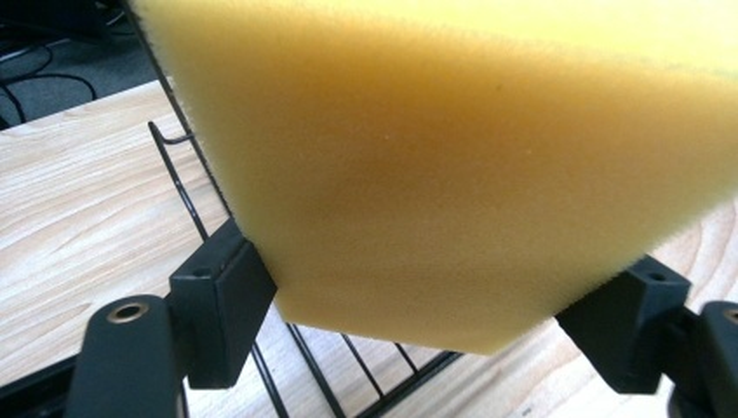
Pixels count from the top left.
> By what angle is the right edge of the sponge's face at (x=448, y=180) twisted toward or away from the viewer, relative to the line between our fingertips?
Toward the viewer by 9 degrees.
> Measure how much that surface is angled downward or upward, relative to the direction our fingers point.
Downward by 38 degrees.
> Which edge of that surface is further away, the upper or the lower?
The lower edge.
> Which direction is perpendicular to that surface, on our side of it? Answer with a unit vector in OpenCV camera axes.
(-0.16, 0.81, -0.56)
